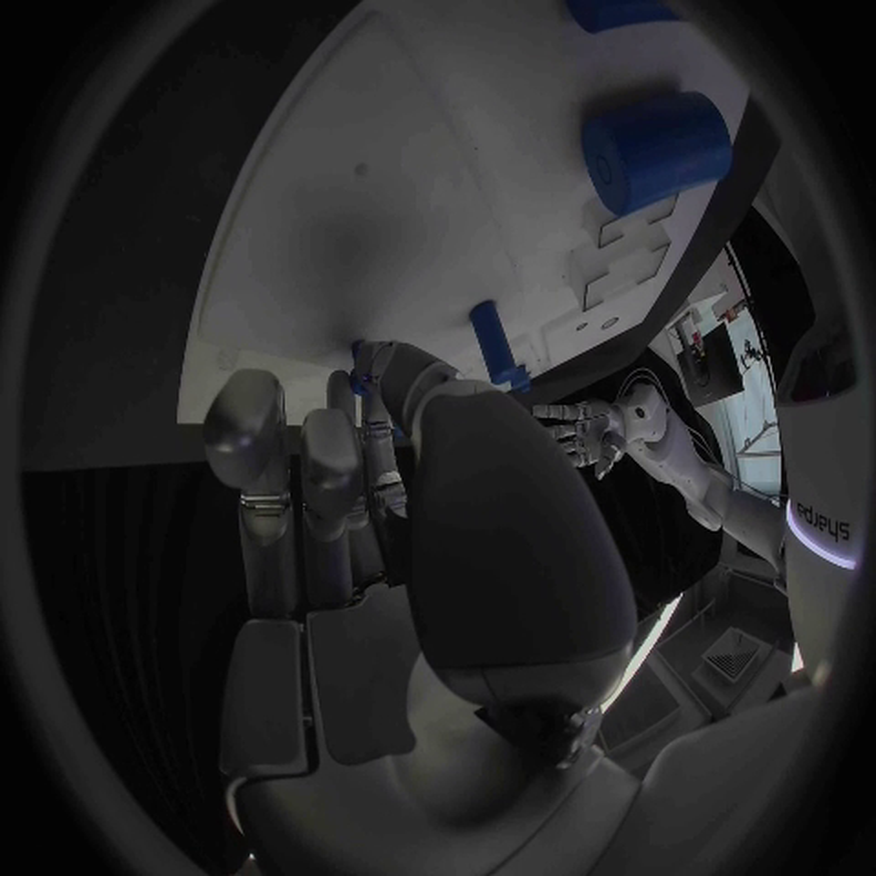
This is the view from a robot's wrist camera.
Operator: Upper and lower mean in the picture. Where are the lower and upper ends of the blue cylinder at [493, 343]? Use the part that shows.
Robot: [506, 382] and [480, 304]
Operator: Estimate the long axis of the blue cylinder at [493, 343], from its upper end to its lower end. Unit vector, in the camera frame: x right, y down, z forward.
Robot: x=0.32, y=0.94, z=-0.09
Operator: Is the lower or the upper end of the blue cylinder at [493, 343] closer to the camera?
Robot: lower
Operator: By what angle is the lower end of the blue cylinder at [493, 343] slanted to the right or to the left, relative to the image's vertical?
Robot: 19° right
